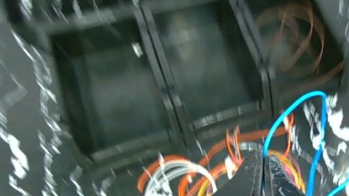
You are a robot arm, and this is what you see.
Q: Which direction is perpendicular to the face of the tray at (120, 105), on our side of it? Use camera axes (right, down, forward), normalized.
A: x=-0.09, y=-0.37, z=-0.92
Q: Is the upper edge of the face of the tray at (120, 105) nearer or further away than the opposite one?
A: Further away
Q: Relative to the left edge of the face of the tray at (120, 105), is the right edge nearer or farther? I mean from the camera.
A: Nearer
